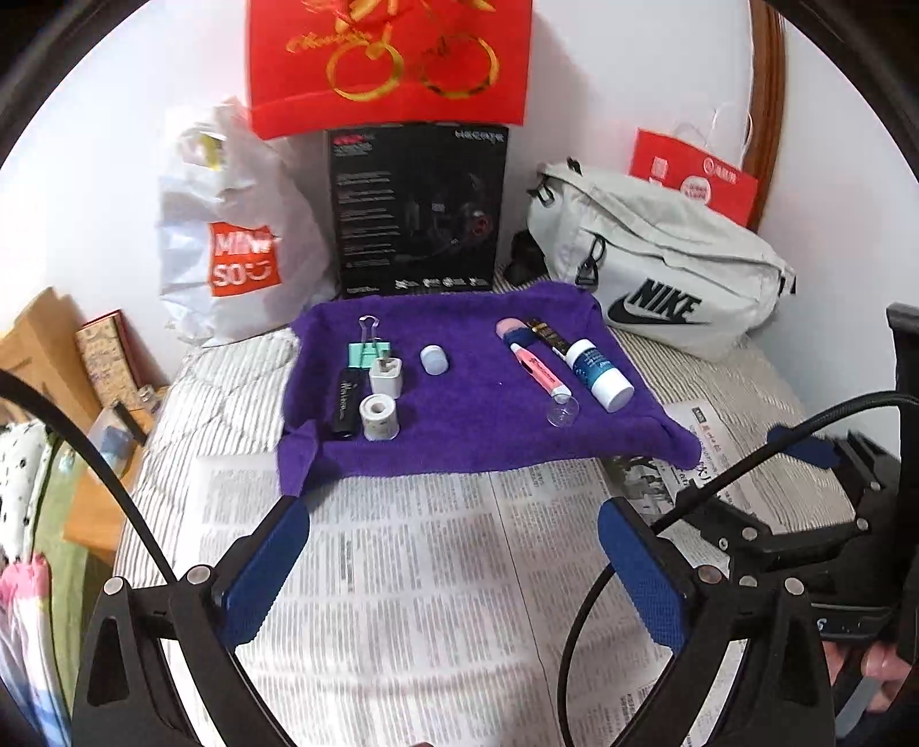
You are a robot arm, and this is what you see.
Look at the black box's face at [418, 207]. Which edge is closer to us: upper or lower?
upper
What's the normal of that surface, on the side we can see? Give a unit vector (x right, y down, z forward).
[0.18, 0.66, -0.73]
